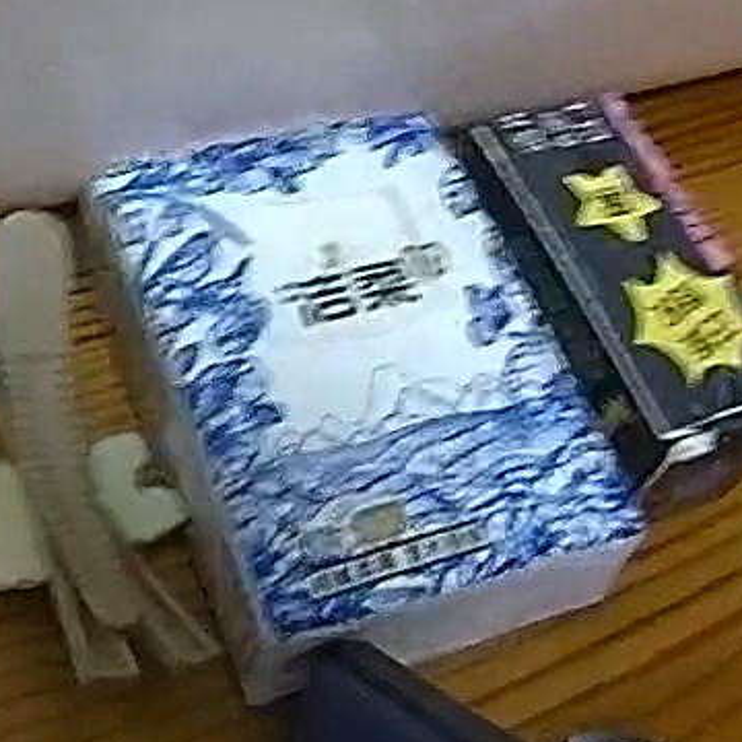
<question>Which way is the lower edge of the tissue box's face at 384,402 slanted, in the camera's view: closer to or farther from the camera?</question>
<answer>Closer.</answer>
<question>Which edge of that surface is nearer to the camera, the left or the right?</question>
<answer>Left.</answer>
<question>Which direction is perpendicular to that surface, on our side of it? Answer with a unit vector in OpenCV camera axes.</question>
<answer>[0.25, -0.56, -0.79]</answer>
